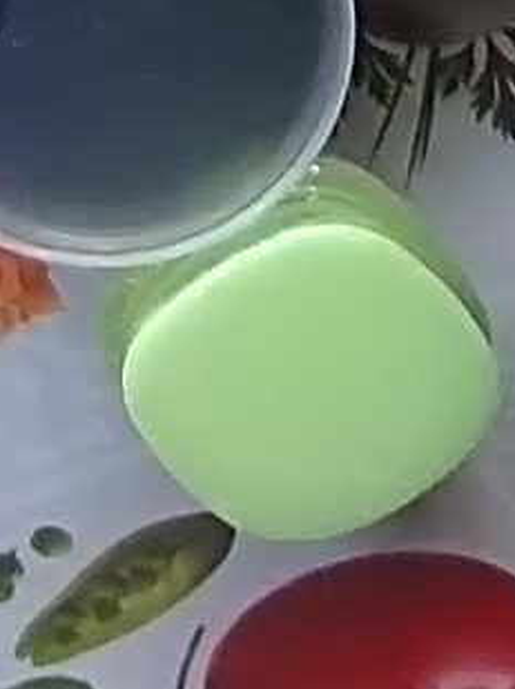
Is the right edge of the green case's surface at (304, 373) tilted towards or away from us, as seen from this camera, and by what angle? away by 6°
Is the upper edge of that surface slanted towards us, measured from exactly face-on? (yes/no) yes
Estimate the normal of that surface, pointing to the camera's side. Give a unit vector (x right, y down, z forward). x=0.07, y=0.31, z=-0.95
